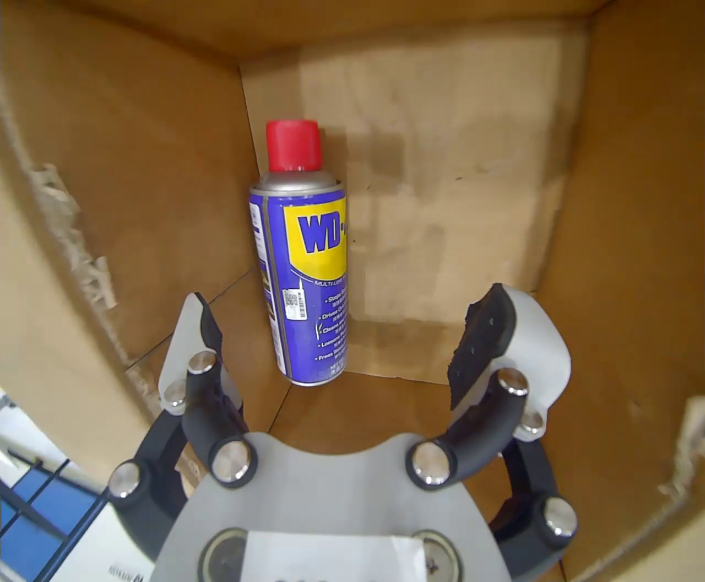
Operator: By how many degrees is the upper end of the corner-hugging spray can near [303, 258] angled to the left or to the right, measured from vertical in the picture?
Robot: 4 degrees left.
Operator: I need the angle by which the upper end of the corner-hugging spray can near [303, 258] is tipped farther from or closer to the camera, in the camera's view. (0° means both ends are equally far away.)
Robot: 24 degrees closer.
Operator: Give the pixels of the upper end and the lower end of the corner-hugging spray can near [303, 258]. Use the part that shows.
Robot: [294, 120] and [312, 386]
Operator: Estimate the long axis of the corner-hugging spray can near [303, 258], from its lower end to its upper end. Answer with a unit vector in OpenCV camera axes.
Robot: x=0.01, y=-0.90, z=-0.44
